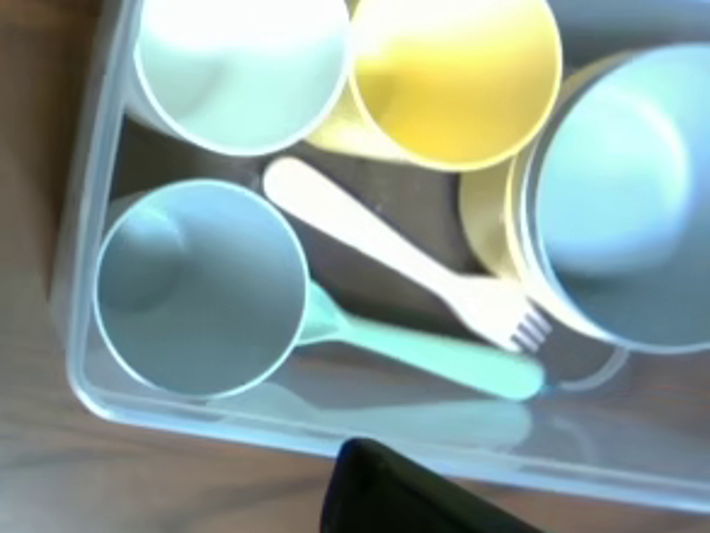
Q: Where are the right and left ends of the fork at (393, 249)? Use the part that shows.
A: (542, 343) and (266, 169)
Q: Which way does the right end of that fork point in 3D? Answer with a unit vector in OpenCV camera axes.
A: x=0.71, y=0.49, z=0.50
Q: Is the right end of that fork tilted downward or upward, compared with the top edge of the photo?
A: Downward.
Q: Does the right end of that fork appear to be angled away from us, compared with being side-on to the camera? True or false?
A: True.
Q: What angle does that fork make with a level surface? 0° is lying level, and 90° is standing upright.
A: 0°.
